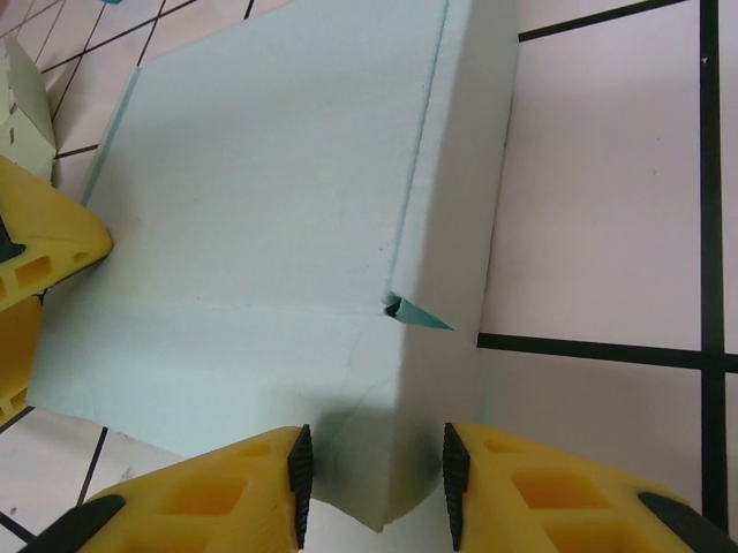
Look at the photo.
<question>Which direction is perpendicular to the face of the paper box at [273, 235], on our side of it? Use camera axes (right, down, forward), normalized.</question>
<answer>(-0.51, -0.29, -0.81)</answer>
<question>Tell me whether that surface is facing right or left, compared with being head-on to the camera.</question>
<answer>left</answer>
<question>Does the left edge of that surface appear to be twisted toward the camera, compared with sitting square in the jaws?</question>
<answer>no</answer>
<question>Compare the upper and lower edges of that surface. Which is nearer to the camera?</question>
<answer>the lower edge</answer>
